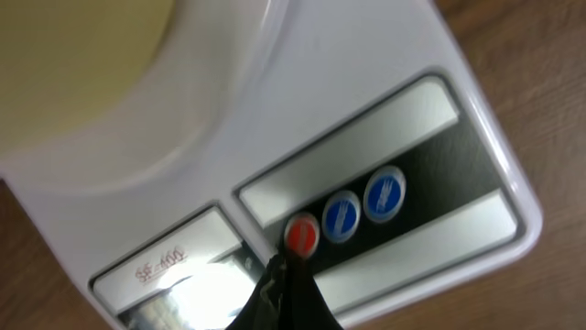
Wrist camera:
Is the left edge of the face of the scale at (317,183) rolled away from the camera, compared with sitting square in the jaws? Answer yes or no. Yes
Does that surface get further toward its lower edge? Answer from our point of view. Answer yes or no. Yes
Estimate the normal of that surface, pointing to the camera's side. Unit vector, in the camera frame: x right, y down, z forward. x=-0.16, y=0.27, z=-0.95
